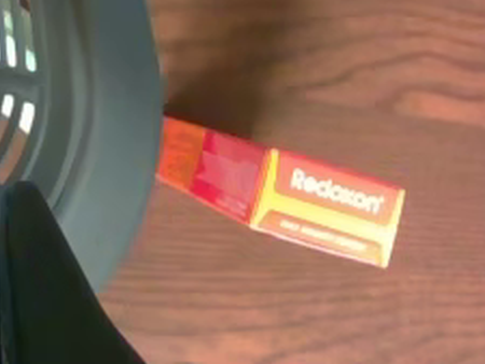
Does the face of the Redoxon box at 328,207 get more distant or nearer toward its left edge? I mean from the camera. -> Nearer.
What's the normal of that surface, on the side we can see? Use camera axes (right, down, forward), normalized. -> x=0.45, y=0.19, z=-0.87
